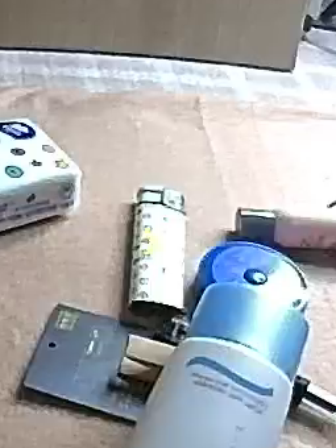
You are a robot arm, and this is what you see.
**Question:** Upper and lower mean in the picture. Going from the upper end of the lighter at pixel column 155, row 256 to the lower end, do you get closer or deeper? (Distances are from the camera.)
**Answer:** closer

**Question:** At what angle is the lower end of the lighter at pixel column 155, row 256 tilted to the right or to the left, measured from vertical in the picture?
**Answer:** left by 1 degree

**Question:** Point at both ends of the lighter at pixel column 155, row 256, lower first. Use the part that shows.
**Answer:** column 154, row 325 and column 155, row 187

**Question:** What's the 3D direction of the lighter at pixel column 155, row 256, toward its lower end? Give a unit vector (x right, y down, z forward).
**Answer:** (0.00, 0.63, -0.78)

